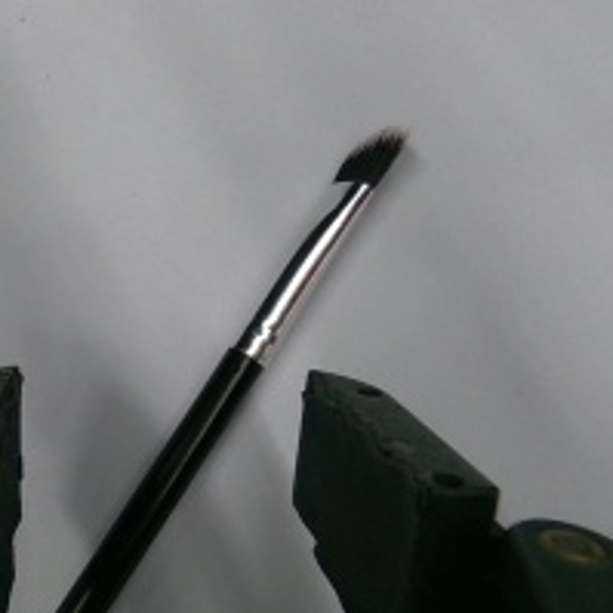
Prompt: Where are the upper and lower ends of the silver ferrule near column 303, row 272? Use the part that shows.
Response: column 361, row 181 and column 250, row 357

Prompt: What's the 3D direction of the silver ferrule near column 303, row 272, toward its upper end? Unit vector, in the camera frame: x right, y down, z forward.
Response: [0.47, -0.80, 0.37]

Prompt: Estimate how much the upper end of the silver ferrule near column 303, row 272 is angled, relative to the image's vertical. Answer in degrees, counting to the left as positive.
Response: -32

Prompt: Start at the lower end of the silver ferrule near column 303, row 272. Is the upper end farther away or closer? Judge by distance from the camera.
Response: farther away

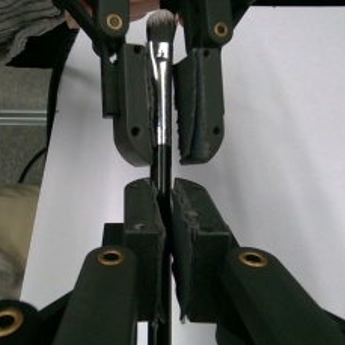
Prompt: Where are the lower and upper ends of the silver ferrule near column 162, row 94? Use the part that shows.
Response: column 164, row 144 and column 161, row 40

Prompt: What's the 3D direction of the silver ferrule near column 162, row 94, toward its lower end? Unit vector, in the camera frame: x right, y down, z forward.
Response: [0.03, 0.97, -0.22]

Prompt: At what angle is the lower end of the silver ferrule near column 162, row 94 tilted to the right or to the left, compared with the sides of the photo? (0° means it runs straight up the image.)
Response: to the right by 2 degrees

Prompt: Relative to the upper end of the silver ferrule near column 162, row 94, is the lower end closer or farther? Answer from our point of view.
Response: closer

